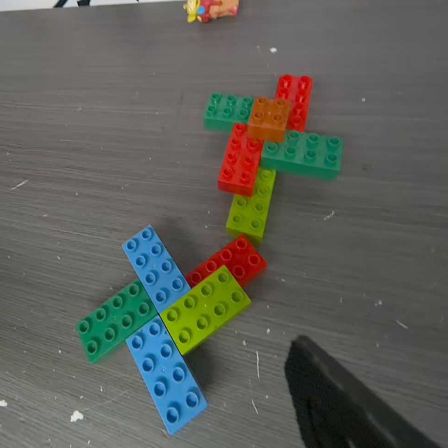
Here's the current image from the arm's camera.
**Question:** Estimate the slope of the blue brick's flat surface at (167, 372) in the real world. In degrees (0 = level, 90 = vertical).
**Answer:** 2 deg

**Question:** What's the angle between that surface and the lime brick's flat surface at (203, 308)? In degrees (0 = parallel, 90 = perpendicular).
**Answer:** 2 deg

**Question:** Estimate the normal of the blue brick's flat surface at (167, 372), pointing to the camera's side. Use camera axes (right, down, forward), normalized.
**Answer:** (-0.06, -0.36, -0.93)

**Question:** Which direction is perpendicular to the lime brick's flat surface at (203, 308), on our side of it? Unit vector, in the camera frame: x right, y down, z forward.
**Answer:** (-0.07, -0.33, -0.94)

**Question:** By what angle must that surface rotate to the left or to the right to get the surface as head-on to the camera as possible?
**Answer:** turn it 7 deg right

